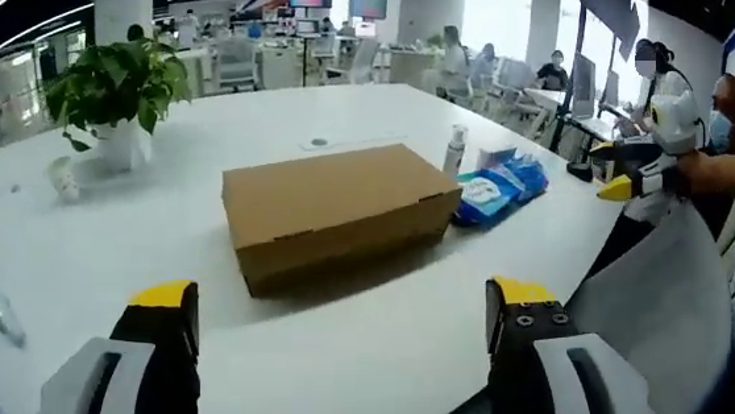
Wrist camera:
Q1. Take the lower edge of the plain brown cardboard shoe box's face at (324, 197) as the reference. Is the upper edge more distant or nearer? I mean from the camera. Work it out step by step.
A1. Normal (right, down, forward): x=0.10, y=-0.79, z=-0.61
Result: more distant

